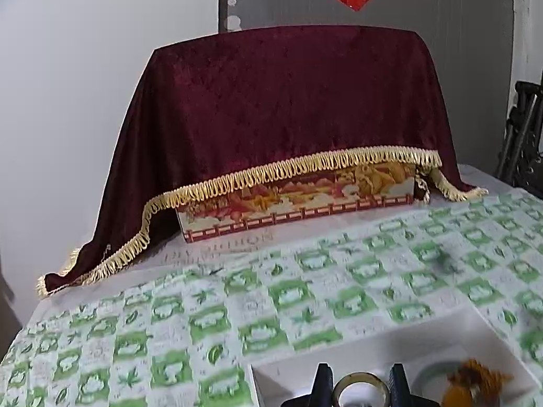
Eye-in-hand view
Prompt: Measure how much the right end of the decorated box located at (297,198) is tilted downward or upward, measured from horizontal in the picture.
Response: Up by 11°

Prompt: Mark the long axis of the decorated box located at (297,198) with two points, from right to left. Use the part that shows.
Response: (416,180) and (180,227)

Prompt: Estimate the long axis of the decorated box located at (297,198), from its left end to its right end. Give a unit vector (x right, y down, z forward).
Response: (0.98, -0.20, 0.03)

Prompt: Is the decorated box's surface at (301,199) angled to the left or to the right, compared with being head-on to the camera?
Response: Right

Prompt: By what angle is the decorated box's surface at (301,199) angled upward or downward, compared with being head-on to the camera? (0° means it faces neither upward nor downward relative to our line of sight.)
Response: Down by 23°

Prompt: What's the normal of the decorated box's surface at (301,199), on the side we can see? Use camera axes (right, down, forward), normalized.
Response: (0.11, 0.39, -0.92)

